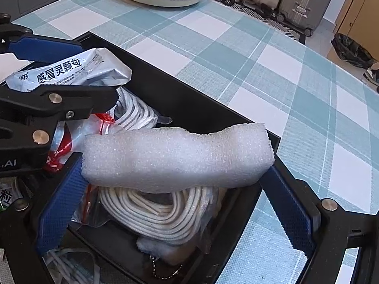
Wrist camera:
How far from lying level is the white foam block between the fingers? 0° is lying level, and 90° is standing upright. 11°.
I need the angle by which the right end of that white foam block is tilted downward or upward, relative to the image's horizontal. Upward by 1°.
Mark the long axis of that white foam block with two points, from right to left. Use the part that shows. column 273, row 155 and column 82, row 159
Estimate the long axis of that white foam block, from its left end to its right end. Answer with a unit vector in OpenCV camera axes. (1.00, -0.02, 0.04)
